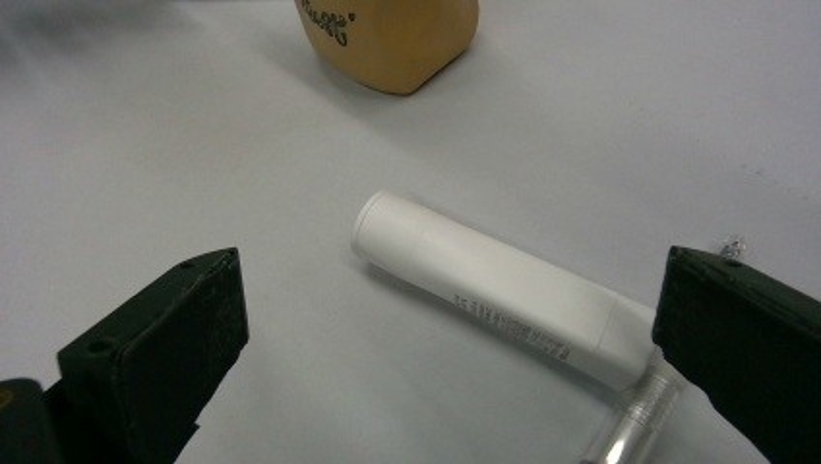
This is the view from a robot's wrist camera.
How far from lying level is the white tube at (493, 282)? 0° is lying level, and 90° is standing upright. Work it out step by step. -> Ends: right (649, 361); left (360, 215)
Axis, left to right (right, down, forward): x=0.84, y=0.42, z=-0.34
Up: x=-0.13, y=-0.52, z=-0.84
Result: 2°
